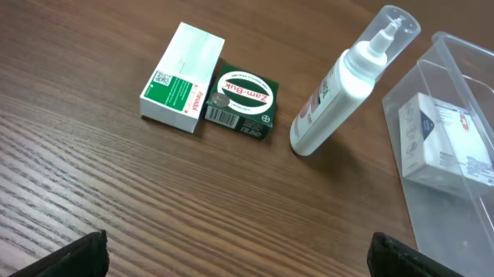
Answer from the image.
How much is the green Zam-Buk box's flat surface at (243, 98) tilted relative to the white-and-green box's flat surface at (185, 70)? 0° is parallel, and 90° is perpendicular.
4 degrees
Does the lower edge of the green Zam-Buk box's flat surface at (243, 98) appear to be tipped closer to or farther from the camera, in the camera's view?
closer
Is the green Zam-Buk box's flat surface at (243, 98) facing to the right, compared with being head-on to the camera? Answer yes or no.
yes
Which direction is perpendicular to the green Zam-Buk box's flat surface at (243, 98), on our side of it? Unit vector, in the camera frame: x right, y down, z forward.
(0.25, -0.55, -0.80)
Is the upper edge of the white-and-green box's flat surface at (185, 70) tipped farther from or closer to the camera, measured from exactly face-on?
farther
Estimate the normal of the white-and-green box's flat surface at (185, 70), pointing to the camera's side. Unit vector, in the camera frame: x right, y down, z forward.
(0.32, -0.55, -0.77)
